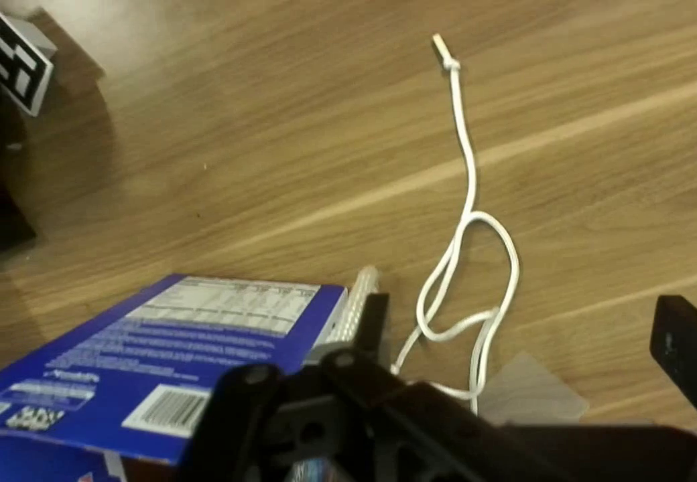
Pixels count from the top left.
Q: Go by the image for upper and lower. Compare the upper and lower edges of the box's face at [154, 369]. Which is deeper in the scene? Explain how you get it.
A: Normal (right, down, forward): (0.04, -0.96, -0.29)
Result: Upper
